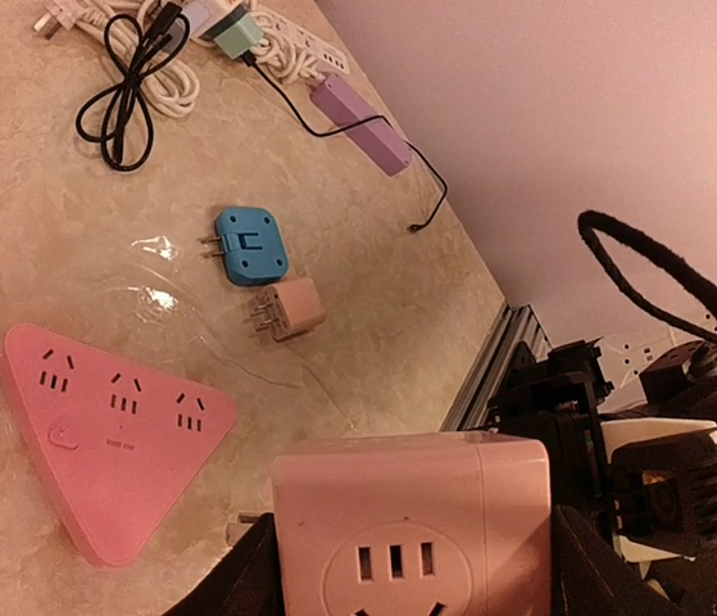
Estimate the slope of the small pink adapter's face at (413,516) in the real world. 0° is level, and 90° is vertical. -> 45°
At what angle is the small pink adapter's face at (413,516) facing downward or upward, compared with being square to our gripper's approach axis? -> up by 40°
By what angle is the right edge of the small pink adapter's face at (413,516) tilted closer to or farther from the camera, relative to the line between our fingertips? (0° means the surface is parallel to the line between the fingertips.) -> farther by 8°
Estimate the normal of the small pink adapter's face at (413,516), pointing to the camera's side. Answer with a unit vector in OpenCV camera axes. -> [0.02, -0.24, -0.97]
